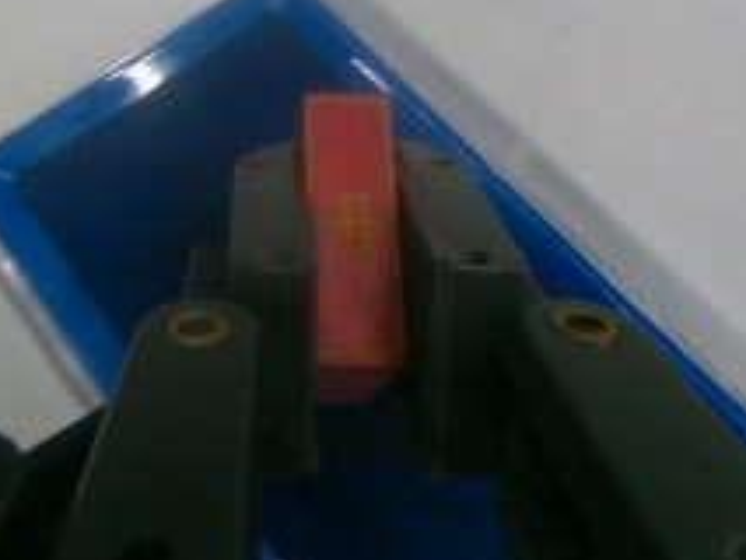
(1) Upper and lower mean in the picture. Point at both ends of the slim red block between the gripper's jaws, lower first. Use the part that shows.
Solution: (366, 400) and (344, 91)
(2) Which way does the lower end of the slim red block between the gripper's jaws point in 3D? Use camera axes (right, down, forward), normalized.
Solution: [0.07, 0.95, -0.29]
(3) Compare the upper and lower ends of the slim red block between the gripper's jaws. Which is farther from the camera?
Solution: Upper
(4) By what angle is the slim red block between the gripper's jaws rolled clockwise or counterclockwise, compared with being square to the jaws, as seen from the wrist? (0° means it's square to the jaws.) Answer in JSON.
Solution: {"direction": "CCW", "degrees": 2}
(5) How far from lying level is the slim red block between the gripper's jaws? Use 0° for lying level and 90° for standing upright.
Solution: 1°
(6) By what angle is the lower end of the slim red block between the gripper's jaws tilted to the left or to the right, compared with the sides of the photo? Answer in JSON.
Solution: {"direction": "right", "degrees": 4}
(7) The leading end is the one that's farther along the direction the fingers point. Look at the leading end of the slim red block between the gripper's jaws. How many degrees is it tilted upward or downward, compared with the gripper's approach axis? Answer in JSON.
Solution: {"direction": "up", "degrees": 46}
